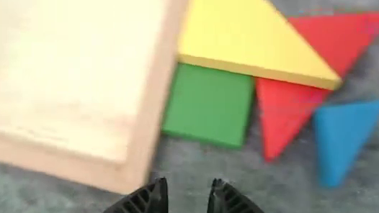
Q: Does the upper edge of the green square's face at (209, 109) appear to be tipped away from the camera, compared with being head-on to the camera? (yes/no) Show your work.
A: Normal (right, down, forward): [-0.03, -0.43, -0.90]
Result: Yes
